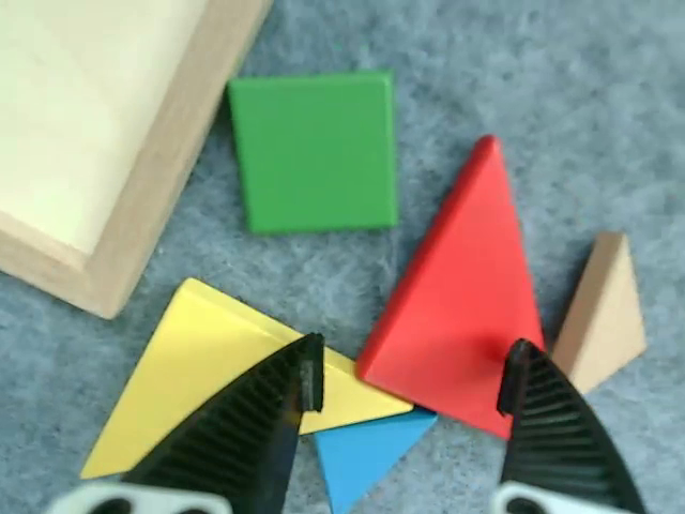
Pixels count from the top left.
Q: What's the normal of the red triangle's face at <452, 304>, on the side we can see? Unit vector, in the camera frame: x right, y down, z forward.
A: (0.11, 0.30, -0.95)
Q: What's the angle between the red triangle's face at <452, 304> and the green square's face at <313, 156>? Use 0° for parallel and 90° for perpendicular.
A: 6°
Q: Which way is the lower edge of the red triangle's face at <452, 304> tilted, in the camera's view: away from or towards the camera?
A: Away
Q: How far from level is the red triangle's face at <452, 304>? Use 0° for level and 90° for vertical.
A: 6°
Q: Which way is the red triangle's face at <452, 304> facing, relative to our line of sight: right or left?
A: Right
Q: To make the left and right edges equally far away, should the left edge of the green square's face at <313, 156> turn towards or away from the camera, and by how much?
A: Turn it 4° towards the camera
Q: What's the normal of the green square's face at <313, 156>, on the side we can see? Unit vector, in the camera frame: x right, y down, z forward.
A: (-0.01, 0.29, -0.96)
